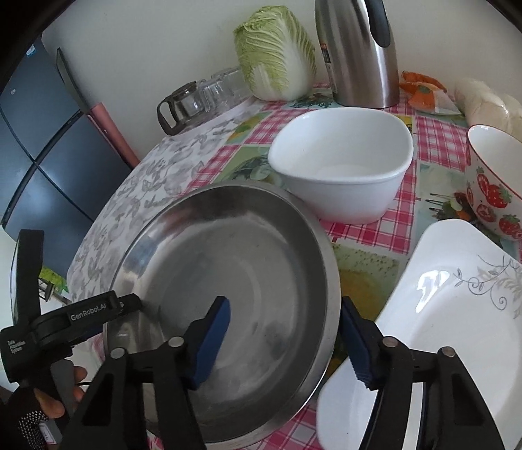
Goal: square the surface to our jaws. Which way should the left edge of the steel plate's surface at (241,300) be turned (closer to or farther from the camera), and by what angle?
turn it 18 deg closer to the camera

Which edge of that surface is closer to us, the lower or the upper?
lower

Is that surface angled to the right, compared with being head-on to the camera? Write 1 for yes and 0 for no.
0

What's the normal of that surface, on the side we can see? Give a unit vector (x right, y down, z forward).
[-0.37, -0.58, -0.73]

